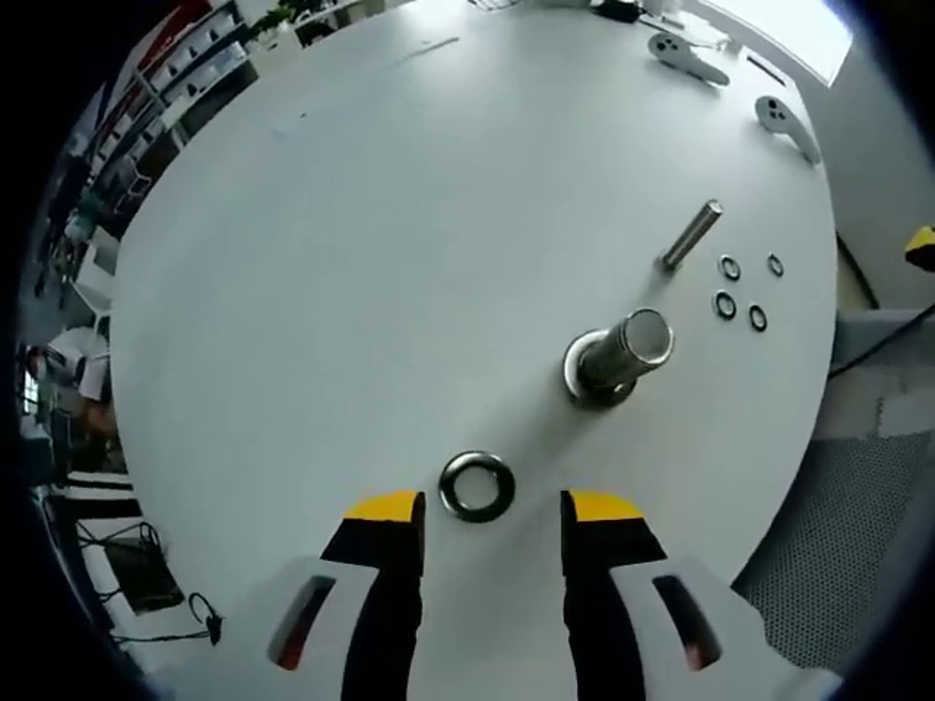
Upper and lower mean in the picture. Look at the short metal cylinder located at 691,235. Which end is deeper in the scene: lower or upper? The lower end.
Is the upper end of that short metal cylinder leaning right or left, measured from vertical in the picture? Right.
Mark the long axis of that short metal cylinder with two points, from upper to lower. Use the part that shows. 718,202 and 663,268
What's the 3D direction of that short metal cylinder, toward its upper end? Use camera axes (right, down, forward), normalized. (-0.16, -0.21, -0.96)
